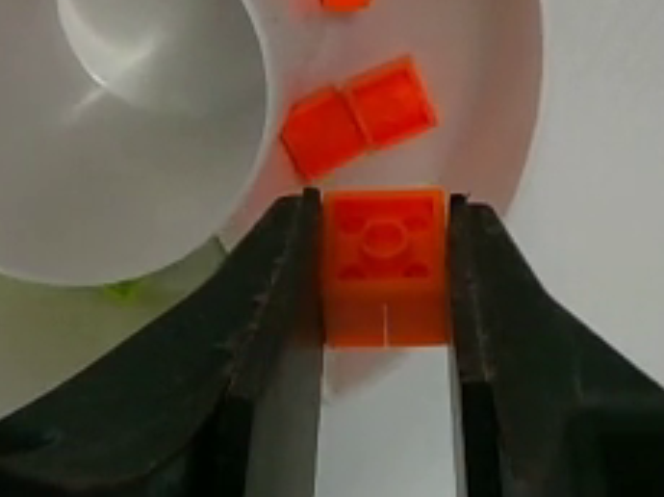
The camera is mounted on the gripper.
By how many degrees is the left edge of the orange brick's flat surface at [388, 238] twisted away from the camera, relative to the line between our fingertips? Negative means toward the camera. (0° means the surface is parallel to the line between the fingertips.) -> 4
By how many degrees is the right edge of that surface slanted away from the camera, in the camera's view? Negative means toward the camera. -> -7
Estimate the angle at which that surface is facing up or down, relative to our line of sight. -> up by 23°
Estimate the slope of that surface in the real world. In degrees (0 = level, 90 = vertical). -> 44°
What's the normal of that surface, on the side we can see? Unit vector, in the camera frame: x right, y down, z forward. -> x=-0.15, y=-0.38, z=-0.91
